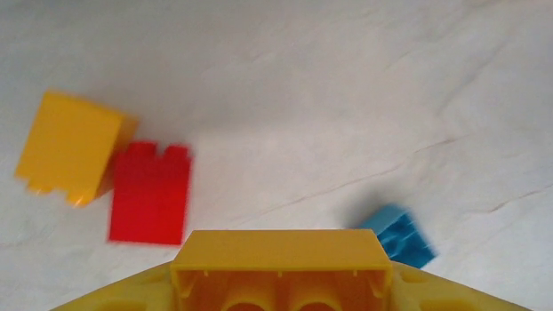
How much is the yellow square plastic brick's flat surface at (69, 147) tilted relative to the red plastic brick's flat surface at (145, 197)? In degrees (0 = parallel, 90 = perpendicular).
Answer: 0°
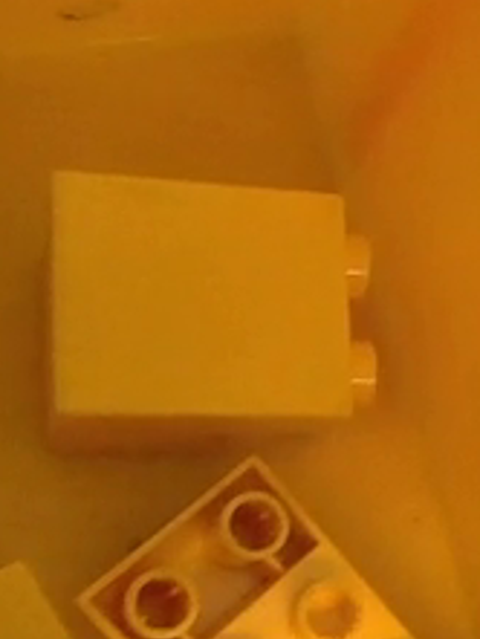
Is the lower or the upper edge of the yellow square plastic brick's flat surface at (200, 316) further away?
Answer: The upper edge
